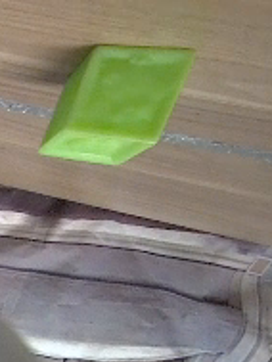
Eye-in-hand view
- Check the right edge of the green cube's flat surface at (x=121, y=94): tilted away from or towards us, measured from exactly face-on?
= Away from us.
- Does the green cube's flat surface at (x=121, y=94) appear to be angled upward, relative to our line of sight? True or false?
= True.
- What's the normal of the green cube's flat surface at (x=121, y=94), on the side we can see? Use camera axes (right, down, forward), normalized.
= [0.30, -0.14, -0.94]
